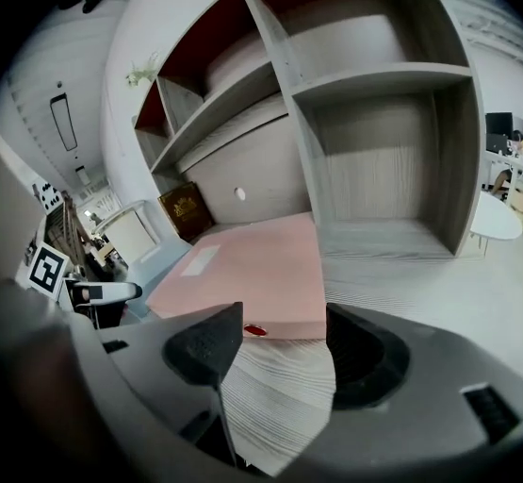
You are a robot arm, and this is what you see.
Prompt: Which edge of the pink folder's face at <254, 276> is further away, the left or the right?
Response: the left edge

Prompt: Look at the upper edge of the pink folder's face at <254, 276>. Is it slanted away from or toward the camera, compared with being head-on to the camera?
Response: away from the camera

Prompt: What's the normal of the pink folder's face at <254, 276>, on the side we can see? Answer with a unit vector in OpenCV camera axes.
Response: (-0.34, -0.80, -0.49)

